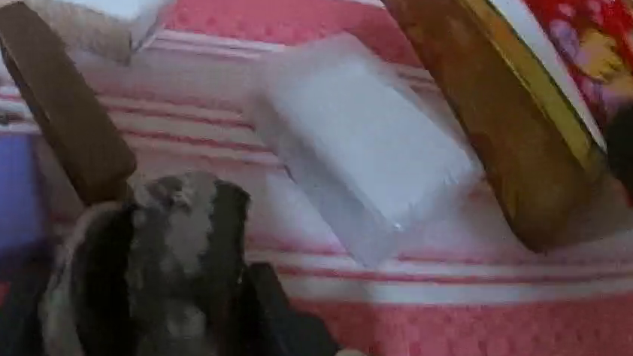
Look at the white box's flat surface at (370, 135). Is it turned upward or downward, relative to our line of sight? upward
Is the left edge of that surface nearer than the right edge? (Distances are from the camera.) yes
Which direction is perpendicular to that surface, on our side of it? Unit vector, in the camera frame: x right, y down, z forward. x=0.27, y=-0.59, z=-0.77
